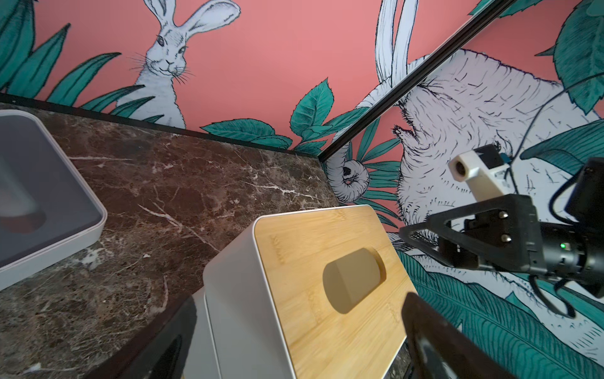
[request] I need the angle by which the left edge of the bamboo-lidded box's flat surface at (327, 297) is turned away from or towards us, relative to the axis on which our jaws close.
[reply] Towards by 40°.
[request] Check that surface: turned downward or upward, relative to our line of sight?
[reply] Up.
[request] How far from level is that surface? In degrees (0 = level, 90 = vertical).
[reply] 0°.
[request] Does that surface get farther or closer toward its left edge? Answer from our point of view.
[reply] Closer.
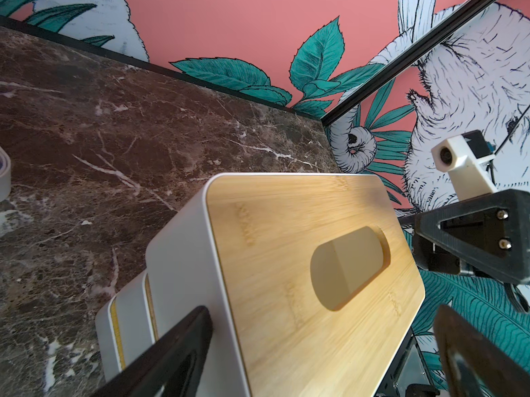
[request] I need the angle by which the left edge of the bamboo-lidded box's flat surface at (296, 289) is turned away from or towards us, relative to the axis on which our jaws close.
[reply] Towards by 46°.
